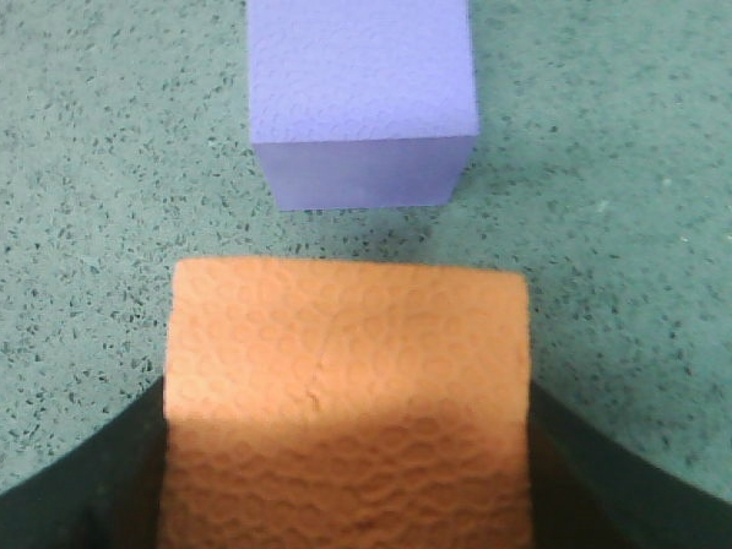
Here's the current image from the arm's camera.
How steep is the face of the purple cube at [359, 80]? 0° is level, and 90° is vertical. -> 1 deg.
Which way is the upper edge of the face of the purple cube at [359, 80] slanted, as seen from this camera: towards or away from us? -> Away.
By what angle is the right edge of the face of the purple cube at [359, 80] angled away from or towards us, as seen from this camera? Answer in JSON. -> {"direction": "towards", "degrees": 1}
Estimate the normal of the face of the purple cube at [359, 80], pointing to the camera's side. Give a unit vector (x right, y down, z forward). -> [0.00, -0.20, -0.98]
